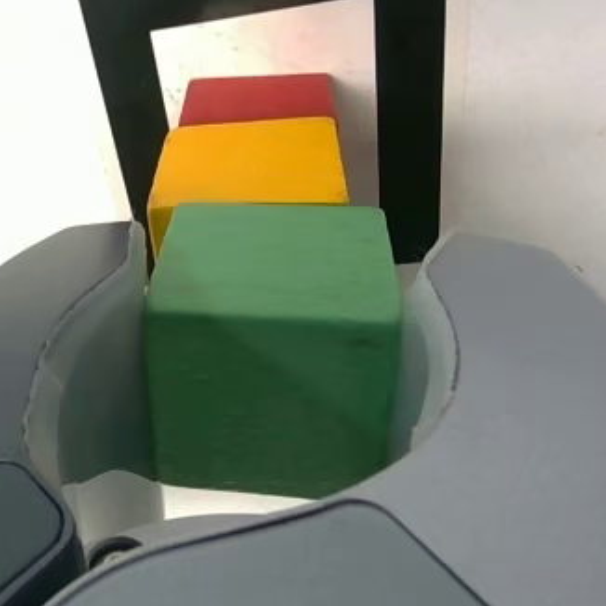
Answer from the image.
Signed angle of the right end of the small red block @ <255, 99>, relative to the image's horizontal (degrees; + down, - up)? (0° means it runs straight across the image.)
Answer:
-3
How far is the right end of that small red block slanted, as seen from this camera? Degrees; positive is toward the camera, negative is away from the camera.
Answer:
-2
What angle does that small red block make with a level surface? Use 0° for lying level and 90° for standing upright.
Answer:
3°.
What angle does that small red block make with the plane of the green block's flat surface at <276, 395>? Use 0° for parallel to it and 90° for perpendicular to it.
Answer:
8°.
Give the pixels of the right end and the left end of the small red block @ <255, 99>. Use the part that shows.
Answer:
<335, 95> and <178, 103>
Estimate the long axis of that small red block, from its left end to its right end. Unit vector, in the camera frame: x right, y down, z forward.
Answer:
x=1.00, y=-0.03, z=0.09
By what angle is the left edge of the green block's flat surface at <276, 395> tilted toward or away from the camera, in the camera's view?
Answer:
5° away.
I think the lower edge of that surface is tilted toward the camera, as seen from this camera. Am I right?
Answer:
No.
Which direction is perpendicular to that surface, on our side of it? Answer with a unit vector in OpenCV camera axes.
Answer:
x=-0.04, y=0.44, z=-0.90
